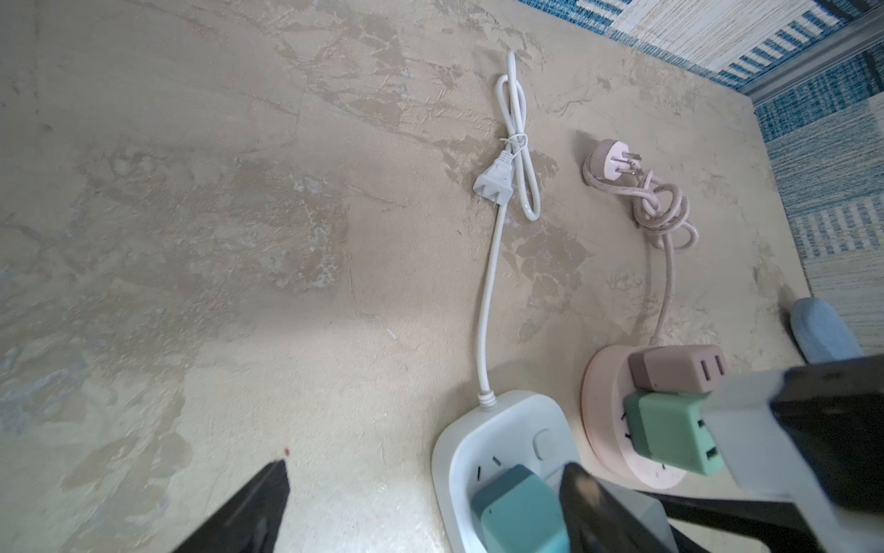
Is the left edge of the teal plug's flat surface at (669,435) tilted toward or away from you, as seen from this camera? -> away from me
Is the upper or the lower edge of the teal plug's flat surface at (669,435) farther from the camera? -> the lower edge
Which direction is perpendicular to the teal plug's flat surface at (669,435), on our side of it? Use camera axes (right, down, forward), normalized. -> (-0.88, 0.09, -0.47)
